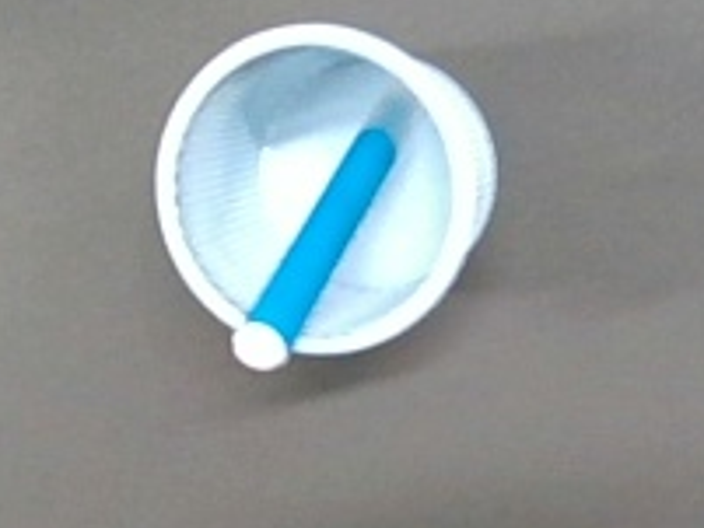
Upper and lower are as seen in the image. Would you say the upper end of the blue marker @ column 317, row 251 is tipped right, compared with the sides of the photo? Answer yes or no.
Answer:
yes
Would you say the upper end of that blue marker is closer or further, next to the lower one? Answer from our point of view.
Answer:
further
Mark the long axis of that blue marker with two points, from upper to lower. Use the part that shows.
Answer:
column 387, row 132 and column 249, row 366
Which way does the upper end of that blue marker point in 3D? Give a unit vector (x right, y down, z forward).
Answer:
x=0.37, y=-0.64, z=0.67
